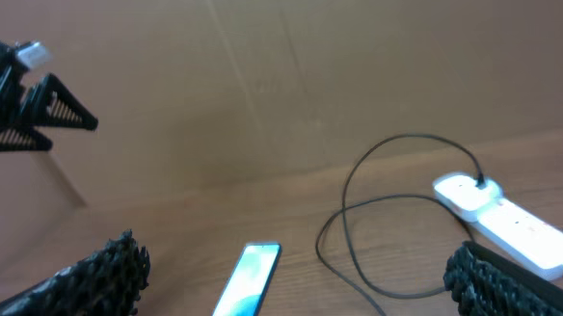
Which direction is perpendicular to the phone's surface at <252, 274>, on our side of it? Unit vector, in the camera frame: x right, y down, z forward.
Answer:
x=-0.36, y=-0.82, z=-0.45
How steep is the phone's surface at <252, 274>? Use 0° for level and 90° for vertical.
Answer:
1 deg
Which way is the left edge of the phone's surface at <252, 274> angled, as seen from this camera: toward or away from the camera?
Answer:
away
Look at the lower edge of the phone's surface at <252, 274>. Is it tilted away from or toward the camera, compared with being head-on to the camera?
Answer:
toward
